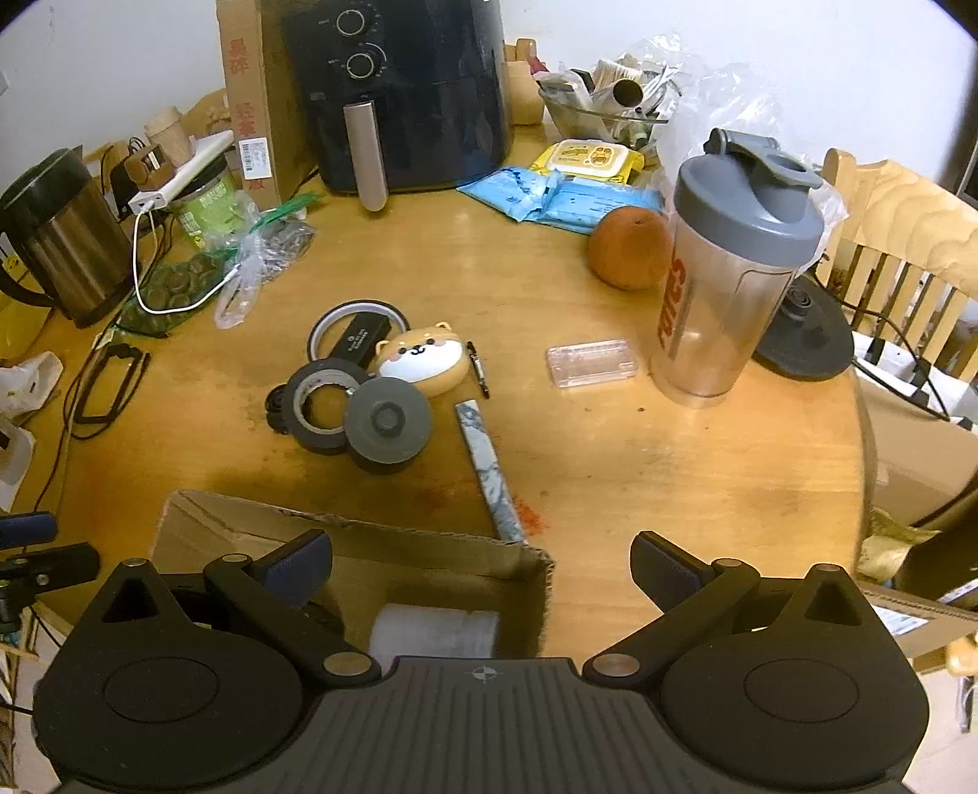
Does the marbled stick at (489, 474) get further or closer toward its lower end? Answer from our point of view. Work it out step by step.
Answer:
Ends: lower (515, 547); upper (463, 401)
Axis, upper to lower (right, down, forward): x=0.31, y=0.77, z=-0.56
Result: closer
